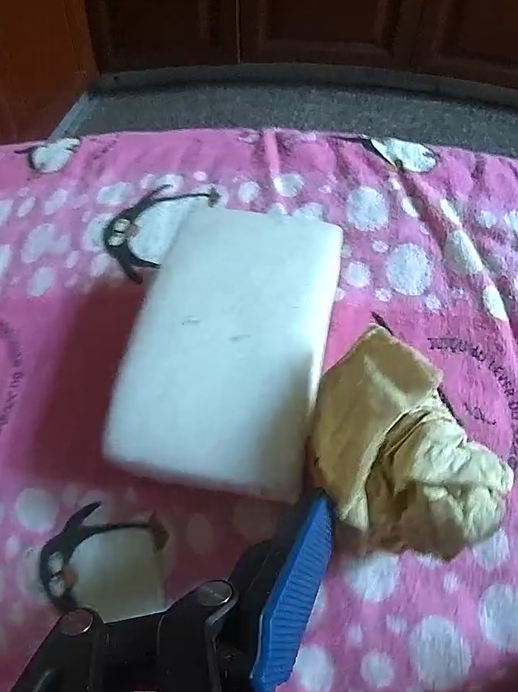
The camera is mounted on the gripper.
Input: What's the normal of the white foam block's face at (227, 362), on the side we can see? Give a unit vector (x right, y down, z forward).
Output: (-0.11, -0.44, -0.89)
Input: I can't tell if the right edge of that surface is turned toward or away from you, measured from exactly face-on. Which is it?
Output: toward
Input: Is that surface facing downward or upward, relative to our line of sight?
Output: up
